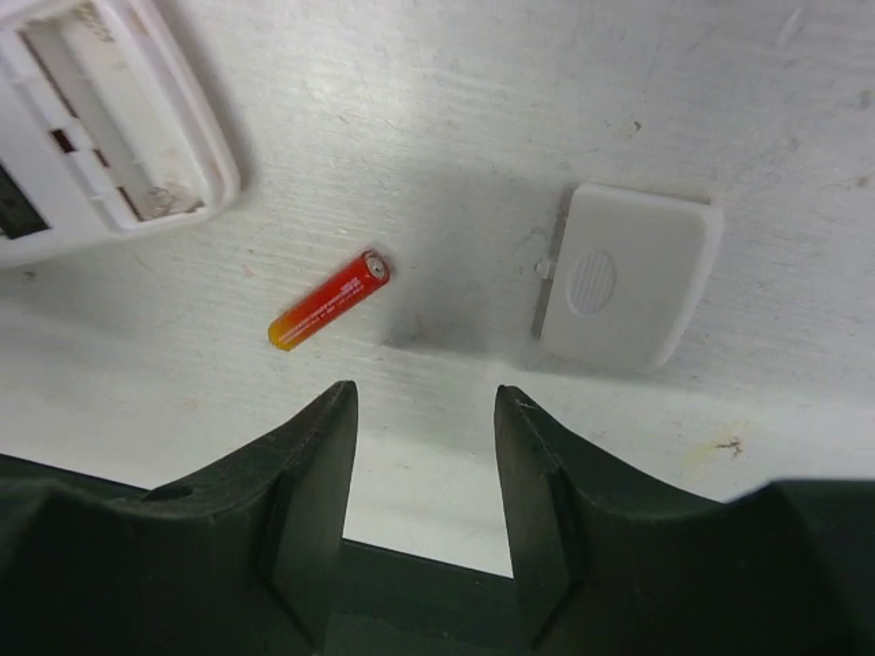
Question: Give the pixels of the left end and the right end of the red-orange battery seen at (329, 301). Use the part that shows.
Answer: (273, 344) and (385, 259)

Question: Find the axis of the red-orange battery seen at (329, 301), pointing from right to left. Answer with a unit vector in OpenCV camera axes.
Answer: (-0.74, 0.46, 0.49)

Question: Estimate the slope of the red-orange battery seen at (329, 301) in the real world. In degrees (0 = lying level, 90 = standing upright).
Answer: 1°.

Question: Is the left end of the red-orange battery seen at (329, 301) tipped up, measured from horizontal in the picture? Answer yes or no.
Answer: No.

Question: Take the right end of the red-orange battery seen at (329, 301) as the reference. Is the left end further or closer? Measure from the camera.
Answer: Further.

